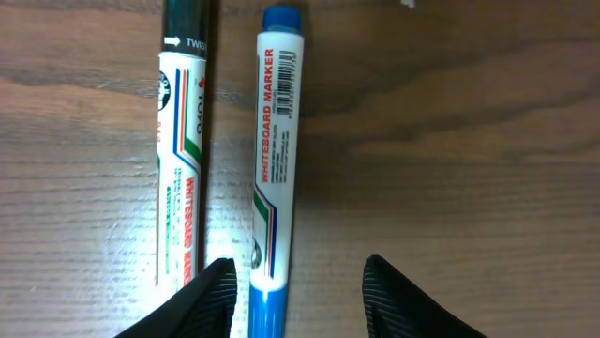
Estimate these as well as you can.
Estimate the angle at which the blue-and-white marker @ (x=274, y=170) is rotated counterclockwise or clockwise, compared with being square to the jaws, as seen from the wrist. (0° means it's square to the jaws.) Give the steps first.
Ends: upper (x=282, y=5); lower (x=267, y=337)
Axis, lower to upper (right, down, forward): [0.06, -0.98, -0.20]
Fingers: [0.00, -0.42, 0.91]
Result: Clockwise by 3°
